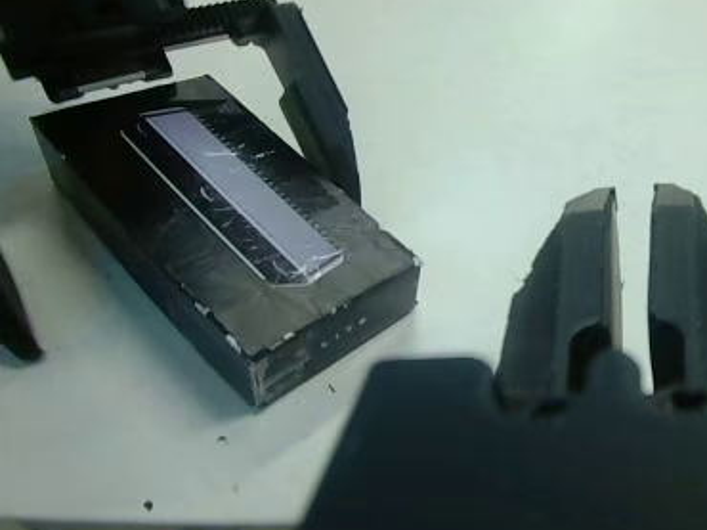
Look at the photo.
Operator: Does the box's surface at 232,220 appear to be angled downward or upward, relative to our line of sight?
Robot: up
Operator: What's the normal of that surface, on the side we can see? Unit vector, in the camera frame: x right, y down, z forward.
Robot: (0.03, -0.62, -0.78)
